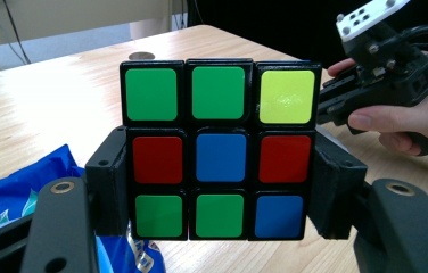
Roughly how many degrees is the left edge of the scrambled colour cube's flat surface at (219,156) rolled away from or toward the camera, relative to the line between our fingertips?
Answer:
away by 3°
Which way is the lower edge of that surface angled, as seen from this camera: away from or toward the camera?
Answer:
away
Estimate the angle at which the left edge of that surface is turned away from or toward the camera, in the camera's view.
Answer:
toward by 5°
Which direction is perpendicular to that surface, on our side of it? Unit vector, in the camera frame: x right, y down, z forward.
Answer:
[0.06, 0.13, -0.99]
